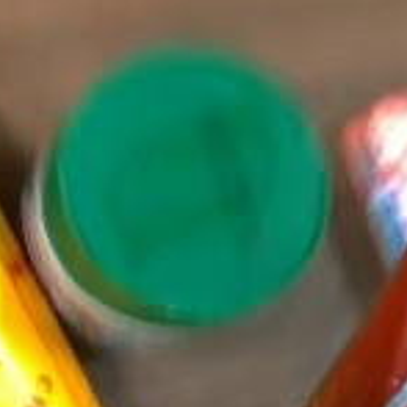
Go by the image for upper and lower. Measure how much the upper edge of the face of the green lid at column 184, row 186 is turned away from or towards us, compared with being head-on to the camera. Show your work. Normal (right, down, forward): (0.28, -0.23, -0.93)
Result: 15° away
